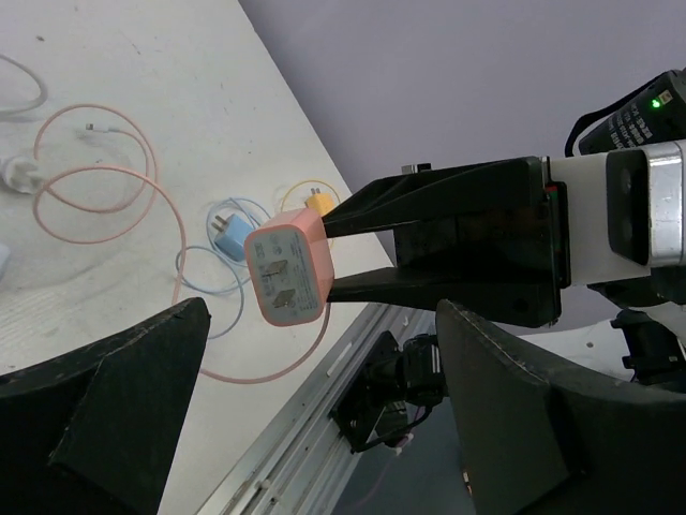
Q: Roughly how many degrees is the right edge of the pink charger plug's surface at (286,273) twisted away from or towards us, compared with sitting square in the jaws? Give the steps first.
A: Normal (right, down, forward): x=-0.01, y=0.26, z=-0.96
Line between the fingertips: x=1.00, y=0.00, z=0.01
Result: towards by 1 degree
